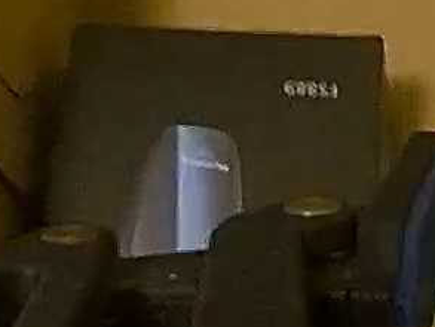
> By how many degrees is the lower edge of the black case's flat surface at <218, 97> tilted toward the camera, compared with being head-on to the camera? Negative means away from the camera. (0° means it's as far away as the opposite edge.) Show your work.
Normal (right, down, forward): (-0.18, -0.38, -0.91)
Result: 26
